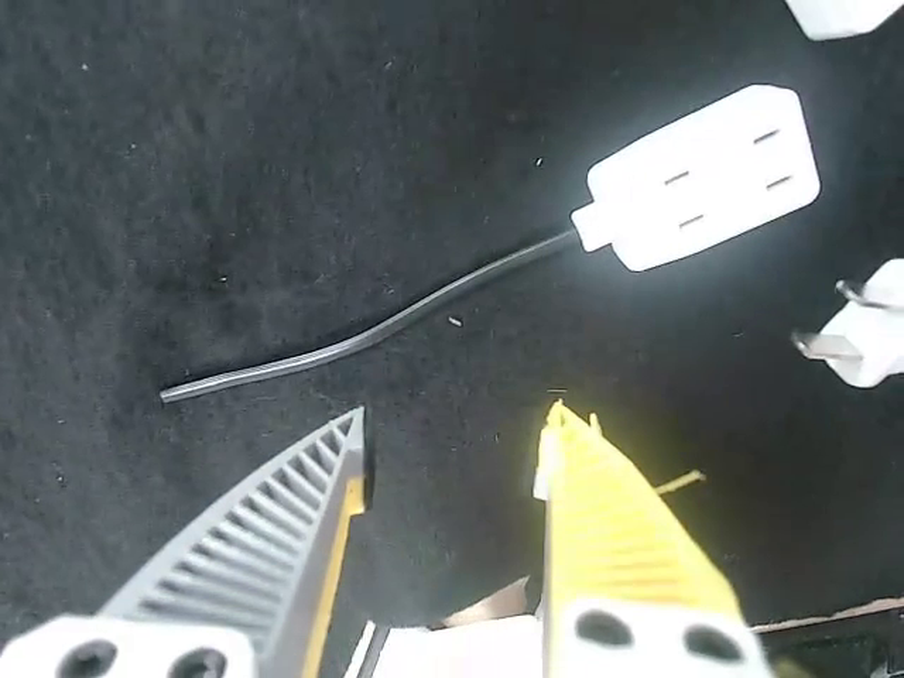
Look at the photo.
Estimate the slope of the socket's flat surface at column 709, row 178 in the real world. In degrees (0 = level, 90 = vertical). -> 5 deg
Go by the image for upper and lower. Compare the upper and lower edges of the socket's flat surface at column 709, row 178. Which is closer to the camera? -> upper
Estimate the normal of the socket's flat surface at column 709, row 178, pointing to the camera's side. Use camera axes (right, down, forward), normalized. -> x=-0.04, y=0.44, z=-0.90
